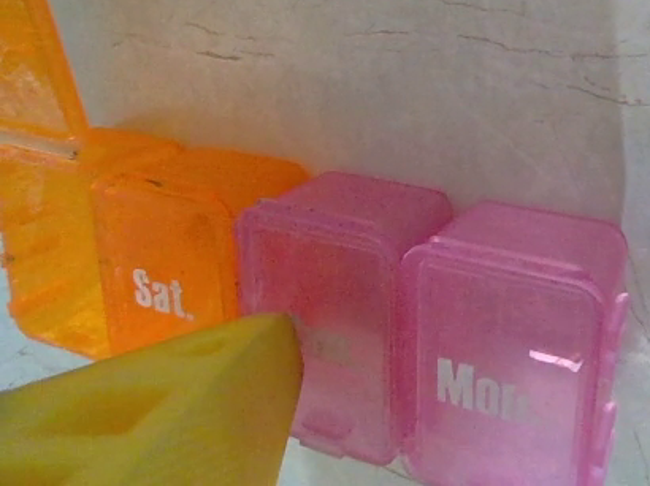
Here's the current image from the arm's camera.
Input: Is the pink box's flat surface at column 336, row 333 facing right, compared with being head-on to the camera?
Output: No
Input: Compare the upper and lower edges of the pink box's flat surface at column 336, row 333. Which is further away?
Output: The lower edge
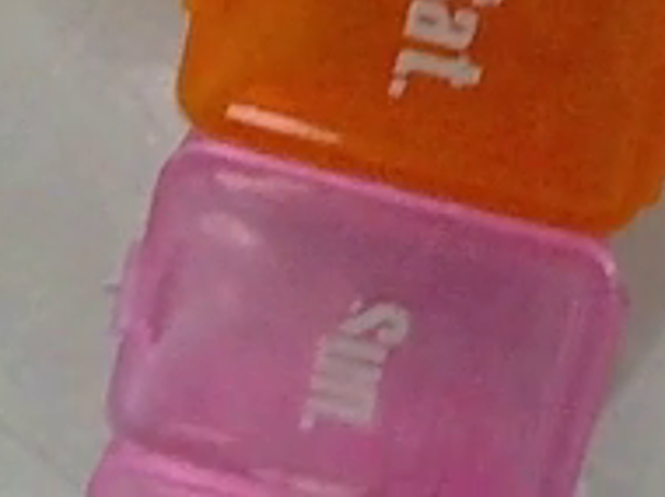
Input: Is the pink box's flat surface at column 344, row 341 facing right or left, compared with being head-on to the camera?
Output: Left
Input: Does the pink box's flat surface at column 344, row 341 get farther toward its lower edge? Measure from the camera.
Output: Yes
